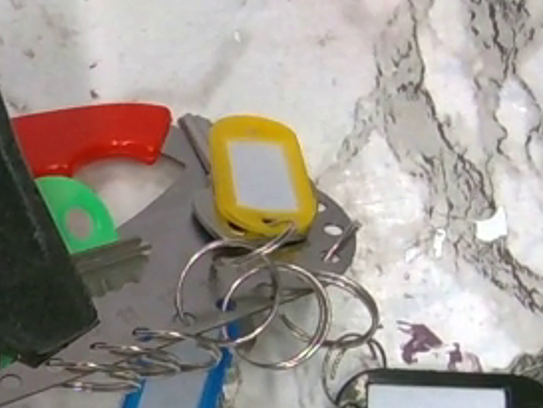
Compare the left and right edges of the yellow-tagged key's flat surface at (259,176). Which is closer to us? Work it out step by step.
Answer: Normal (right, down, forward): x=0.25, y=-0.68, z=-0.69
Result: left
